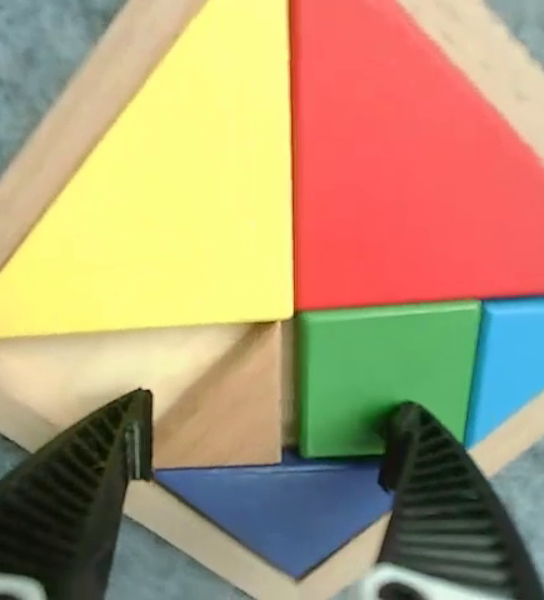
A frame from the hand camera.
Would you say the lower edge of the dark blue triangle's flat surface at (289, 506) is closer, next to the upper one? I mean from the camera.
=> nope
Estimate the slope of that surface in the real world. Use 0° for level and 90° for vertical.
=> 1 deg
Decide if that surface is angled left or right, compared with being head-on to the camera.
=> right
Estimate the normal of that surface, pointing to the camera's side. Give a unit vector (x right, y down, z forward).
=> (0.12, 0.40, -0.91)
